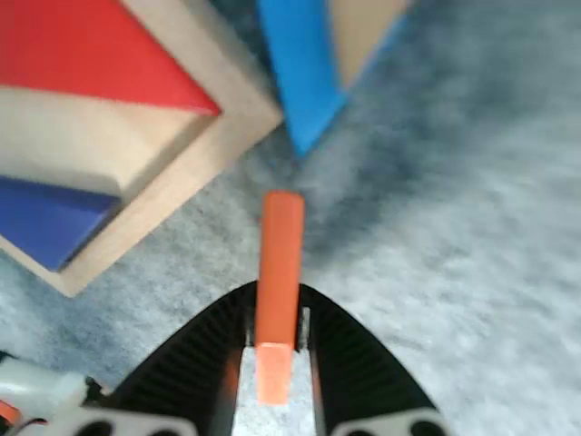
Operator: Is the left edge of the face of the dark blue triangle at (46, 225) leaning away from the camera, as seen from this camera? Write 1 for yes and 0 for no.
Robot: 1
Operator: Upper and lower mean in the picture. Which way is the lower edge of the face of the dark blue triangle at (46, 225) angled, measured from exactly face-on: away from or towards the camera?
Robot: Away from the camera.
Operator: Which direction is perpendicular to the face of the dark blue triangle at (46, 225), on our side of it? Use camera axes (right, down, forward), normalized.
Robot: x=-0.26, y=0.59, z=-0.76
